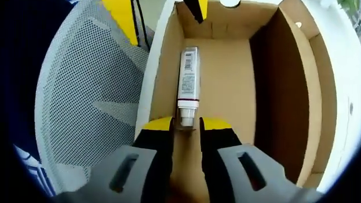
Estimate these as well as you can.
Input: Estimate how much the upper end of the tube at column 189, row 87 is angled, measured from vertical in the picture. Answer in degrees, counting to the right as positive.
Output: 3
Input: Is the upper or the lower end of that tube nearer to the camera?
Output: Lower
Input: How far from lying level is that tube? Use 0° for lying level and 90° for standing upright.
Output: 2 degrees
